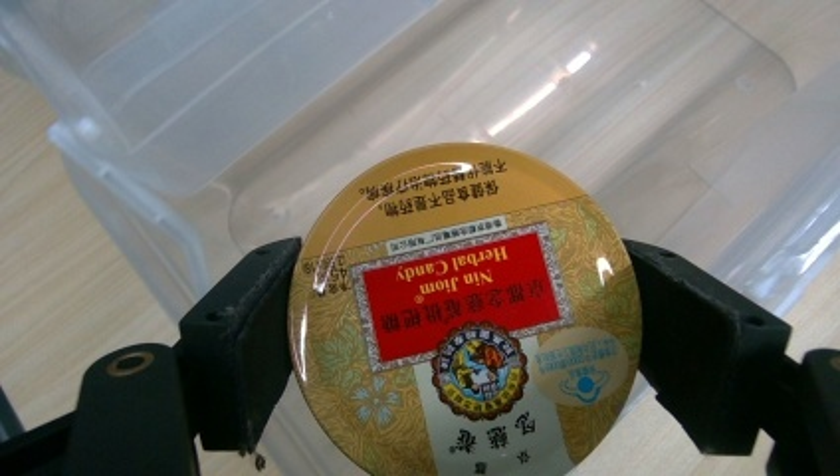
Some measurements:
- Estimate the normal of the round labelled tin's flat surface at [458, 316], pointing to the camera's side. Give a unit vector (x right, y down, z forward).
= [0.04, -0.14, -0.99]
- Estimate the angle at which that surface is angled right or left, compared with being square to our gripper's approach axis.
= 2° right
